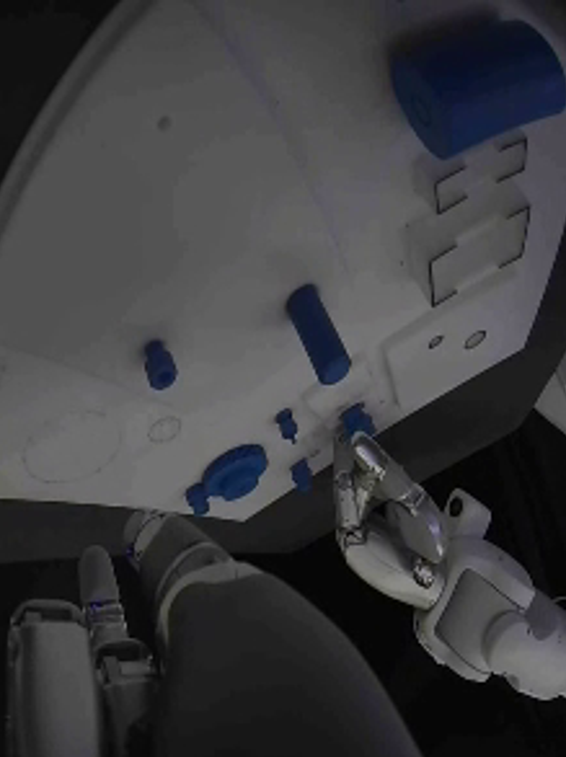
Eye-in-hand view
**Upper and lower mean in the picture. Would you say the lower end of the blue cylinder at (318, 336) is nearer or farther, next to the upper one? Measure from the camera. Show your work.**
Ends: lower (339, 380); upper (295, 291)
Axis, upper to lower (right, down, forward): [0.41, 0.79, -0.46]
Result: Nearer.

